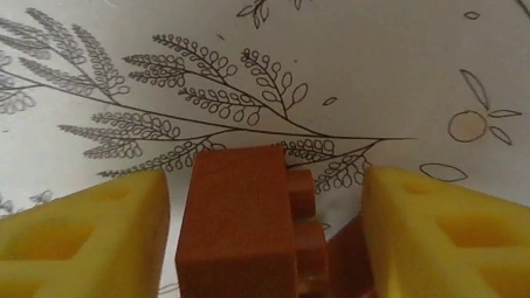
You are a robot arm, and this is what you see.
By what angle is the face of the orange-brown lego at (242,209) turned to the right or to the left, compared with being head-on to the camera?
7° to the left.
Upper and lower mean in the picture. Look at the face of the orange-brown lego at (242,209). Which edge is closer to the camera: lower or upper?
The lower edge.
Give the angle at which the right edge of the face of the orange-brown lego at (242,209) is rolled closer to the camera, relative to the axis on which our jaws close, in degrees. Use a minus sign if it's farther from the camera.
2
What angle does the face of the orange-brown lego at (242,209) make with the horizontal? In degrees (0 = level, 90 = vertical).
90°.
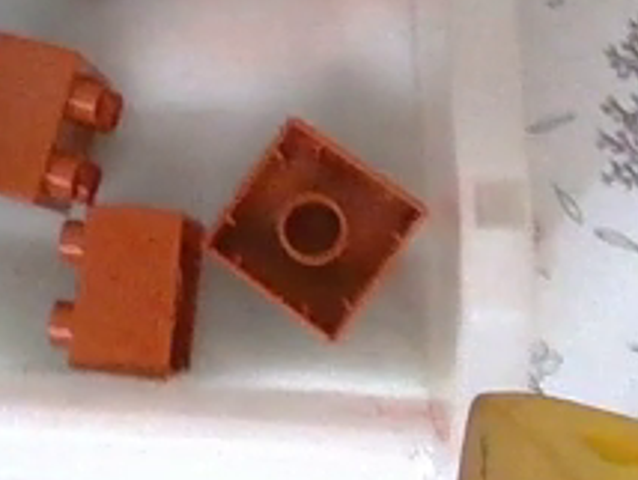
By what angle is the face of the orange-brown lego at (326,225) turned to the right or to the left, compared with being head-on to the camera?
4° to the left.
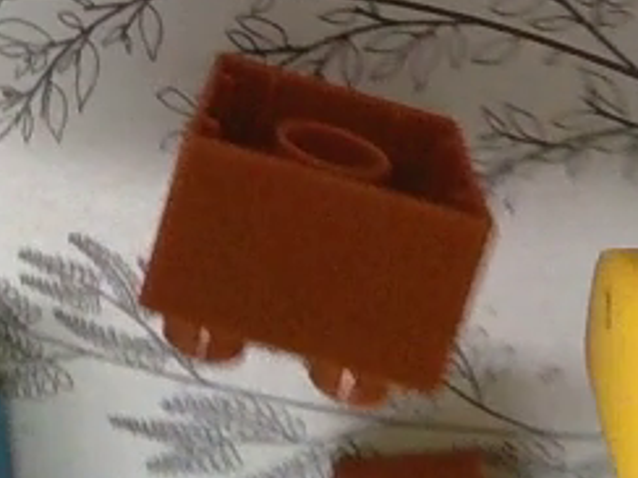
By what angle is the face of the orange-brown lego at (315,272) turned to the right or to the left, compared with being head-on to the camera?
4° to the left.
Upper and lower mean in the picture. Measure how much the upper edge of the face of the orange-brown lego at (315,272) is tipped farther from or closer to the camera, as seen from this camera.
25° closer to the camera.
